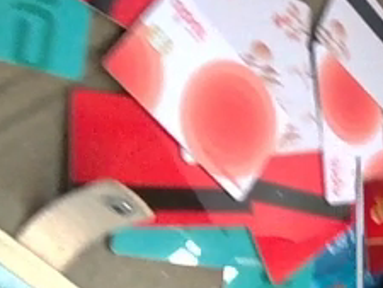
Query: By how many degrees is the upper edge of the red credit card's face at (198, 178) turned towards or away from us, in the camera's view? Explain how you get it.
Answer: Normal (right, down, forward): x=0.55, y=-0.12, z=-0.83
Result: away from us by 6 deg
